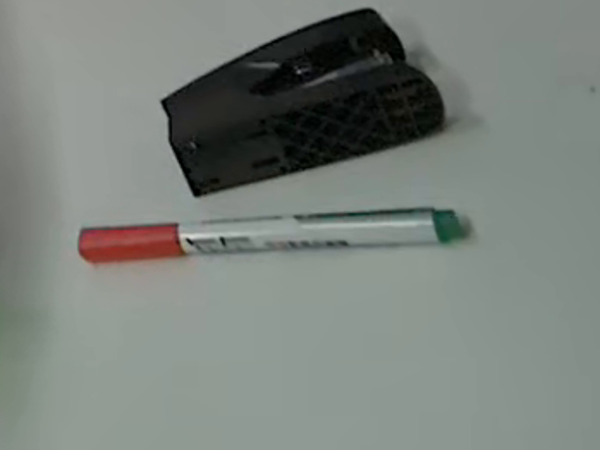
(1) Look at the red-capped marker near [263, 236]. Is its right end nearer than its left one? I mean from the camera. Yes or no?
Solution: yes
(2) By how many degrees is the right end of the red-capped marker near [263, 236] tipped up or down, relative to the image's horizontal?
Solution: up by 3 degrees
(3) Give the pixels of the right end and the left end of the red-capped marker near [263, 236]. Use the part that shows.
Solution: [468, 224] and [77, 246]
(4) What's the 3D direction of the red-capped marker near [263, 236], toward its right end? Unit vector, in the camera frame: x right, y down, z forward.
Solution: [0.98, -0.15, -0.16]
